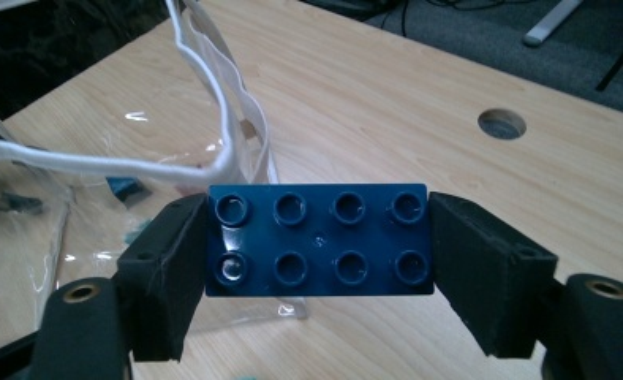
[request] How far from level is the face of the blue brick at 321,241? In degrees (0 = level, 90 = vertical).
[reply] 24°
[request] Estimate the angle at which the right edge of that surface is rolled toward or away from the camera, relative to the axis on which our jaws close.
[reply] 3° toward
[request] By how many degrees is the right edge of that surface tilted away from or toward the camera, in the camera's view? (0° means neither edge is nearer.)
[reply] 3° away
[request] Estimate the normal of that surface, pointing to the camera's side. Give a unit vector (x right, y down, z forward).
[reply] x=0.03, y=-0.17, z=-0.98
